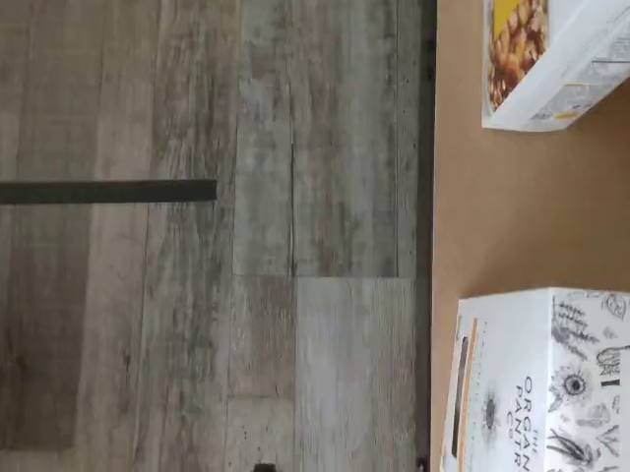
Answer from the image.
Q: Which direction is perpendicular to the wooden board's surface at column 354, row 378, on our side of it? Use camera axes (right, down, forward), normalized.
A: [-0.03, -0.14, -0.99]
